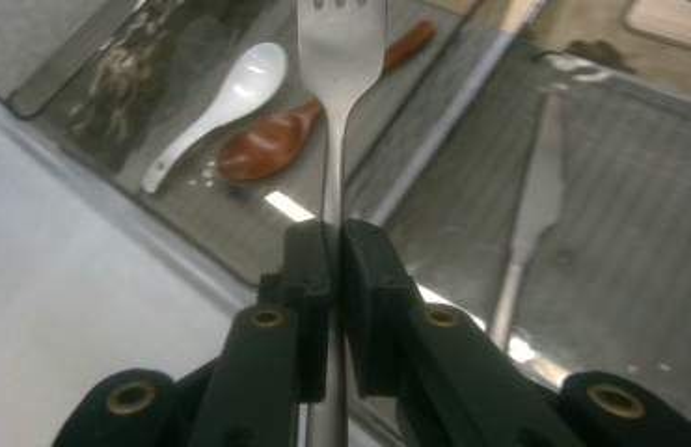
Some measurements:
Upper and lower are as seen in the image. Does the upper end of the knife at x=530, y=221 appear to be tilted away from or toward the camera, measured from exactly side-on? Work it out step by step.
Ends: upper x=565, y=85; lower x=496, y=347
Axis, lower to upper (right, down, forward): x=0.36, y=-0.87, z=0.33
Result: Away from the camera.
